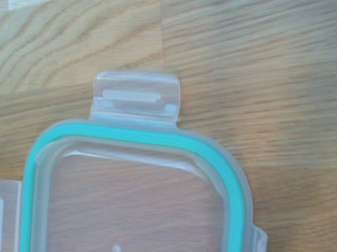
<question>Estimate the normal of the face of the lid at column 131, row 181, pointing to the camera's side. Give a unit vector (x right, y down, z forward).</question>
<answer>(-0.35, 0.02, -0.93)</answer>
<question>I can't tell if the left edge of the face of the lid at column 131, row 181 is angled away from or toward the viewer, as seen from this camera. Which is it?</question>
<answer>away from the viewer</answer>
